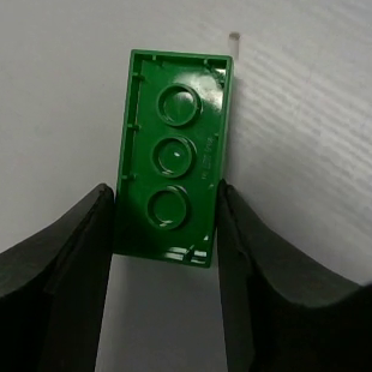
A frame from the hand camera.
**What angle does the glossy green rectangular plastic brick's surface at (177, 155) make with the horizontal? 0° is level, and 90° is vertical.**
1 degree

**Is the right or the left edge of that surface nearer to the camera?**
the right edge

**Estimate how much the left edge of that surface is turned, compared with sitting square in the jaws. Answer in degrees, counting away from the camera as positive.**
10

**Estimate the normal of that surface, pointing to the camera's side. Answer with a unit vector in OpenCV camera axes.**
[-0.17, 0.02, -0.98]

